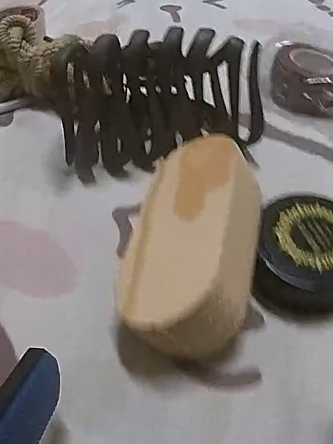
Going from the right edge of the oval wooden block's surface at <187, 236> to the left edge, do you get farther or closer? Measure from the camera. Farther
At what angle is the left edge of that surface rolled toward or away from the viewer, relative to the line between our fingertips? 27° away from the viewer
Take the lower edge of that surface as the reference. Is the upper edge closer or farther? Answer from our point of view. Farther
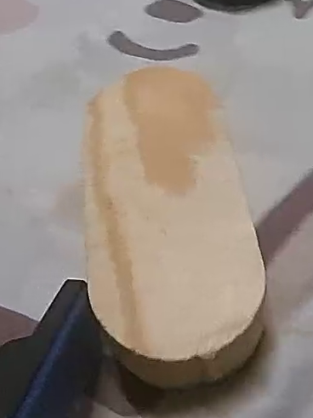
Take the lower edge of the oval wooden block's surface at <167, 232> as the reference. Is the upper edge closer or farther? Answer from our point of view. Farther
